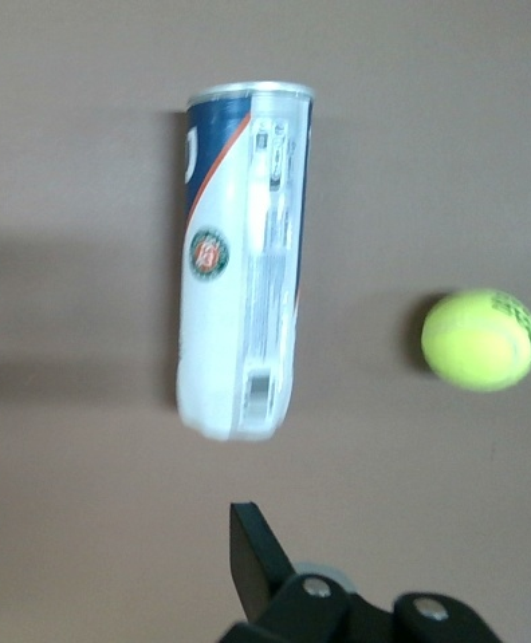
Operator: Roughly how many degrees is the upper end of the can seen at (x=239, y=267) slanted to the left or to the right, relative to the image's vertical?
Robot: Right by 4°
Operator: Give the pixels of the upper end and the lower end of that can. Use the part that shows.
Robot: (x=250, y=82) and (x=228, y=440)
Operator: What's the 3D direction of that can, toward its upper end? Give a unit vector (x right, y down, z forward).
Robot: (0.07, -0.98, -0.19)
